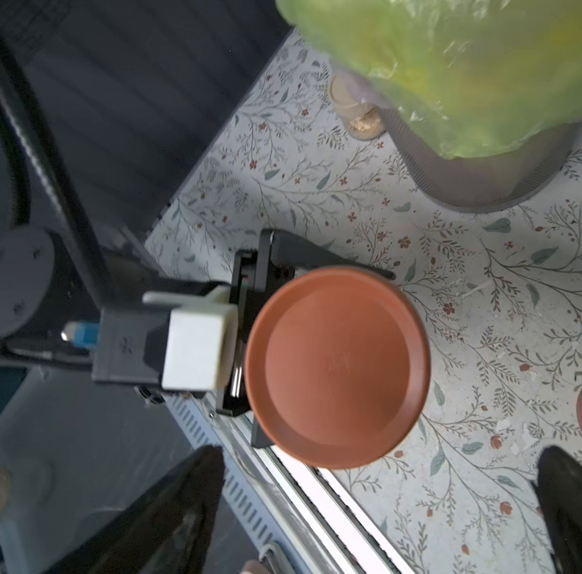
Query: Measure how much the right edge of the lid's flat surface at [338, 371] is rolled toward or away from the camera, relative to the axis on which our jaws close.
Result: 1° toward the camera
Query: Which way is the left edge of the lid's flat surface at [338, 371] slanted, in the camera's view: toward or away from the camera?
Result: away from the camera
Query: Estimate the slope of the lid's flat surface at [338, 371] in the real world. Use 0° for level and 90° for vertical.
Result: 22°
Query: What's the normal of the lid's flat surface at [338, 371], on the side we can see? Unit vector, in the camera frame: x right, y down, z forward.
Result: [-0.29, -0.05, -0.96]
